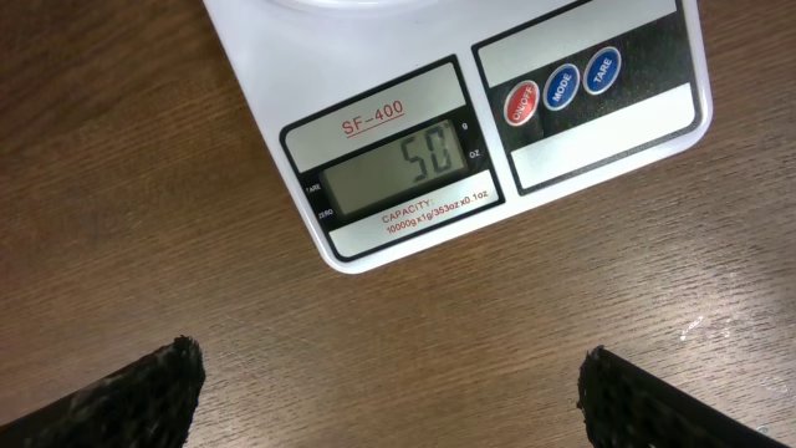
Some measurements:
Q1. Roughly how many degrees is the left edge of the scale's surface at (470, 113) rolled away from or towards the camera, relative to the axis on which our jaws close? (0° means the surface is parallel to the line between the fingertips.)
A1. away by 1 deg

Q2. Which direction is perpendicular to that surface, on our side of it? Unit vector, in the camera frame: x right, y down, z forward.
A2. x=-0.01, y=0.27, z=-0.96

